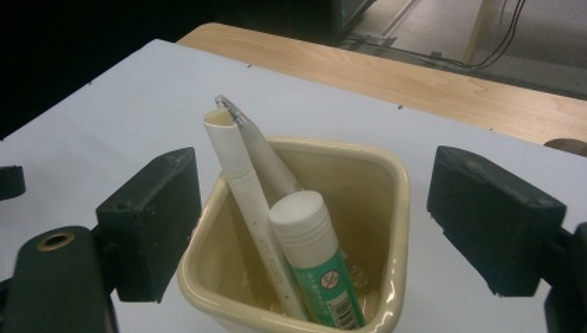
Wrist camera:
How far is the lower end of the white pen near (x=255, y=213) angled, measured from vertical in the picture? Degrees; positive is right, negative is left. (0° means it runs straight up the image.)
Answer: 21
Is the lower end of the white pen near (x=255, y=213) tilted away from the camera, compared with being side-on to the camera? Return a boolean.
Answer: true
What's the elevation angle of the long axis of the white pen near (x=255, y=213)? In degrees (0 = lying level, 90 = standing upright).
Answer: 60 degrees
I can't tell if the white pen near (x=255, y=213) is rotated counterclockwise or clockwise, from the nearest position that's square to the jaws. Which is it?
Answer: counterclockwise
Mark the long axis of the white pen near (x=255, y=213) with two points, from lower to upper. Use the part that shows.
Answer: (x=298, y=323) and (x=215, y=110)
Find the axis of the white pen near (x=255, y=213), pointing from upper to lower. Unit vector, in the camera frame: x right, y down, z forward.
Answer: [0.28, 0.89, 0.35]
